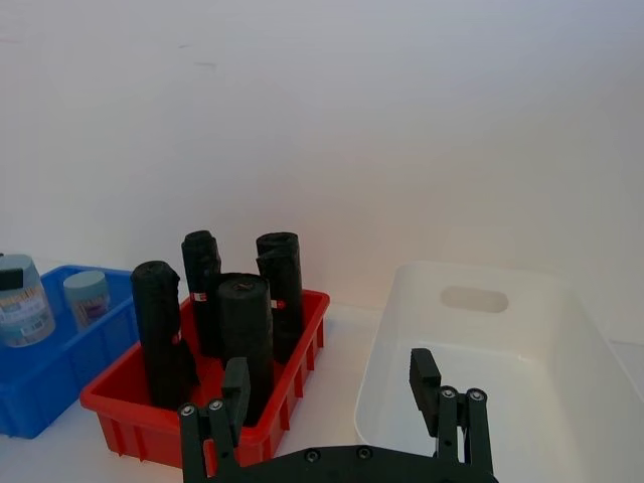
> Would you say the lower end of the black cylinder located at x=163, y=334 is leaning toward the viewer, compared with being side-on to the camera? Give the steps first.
Ends: lower x=175, y=410; upper x=151, y=261
Axis, upper to lower (right, down, forward): x=-0.03, y=0.92, z=0.39
Result: no
